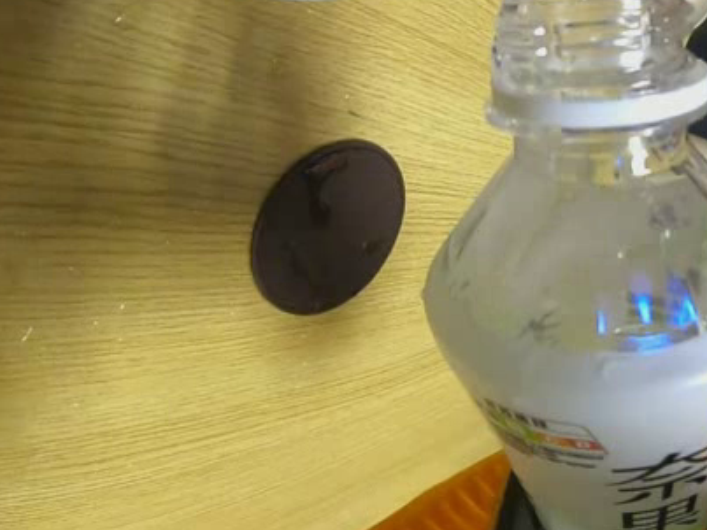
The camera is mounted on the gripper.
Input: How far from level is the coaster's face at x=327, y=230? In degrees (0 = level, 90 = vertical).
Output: 1°.
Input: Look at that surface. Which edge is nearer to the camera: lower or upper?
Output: Upper.
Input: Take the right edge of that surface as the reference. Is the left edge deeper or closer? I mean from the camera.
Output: Closer.
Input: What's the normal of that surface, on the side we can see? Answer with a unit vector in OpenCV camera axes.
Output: (0.69, 0.42, -0.60)
